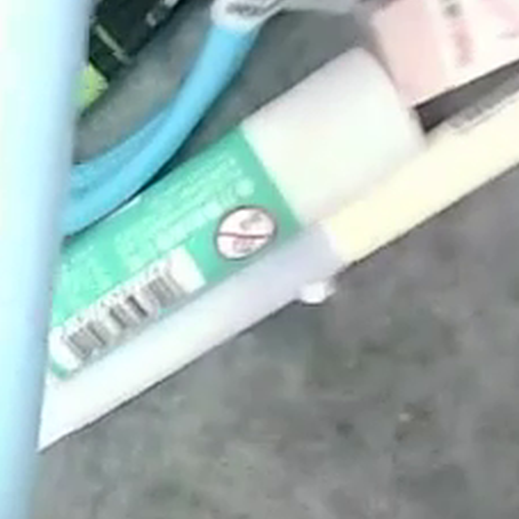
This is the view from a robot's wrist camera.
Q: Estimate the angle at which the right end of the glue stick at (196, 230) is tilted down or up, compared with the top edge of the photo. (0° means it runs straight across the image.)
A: up by 36 deg
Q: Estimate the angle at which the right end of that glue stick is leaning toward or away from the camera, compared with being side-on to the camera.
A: toward by 6 deg
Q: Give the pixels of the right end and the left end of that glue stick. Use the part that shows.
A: (394, 85) and (20, 358)
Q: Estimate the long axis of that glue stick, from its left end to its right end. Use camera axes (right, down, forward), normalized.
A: x=0.82, y=-0.57, z=-0.07
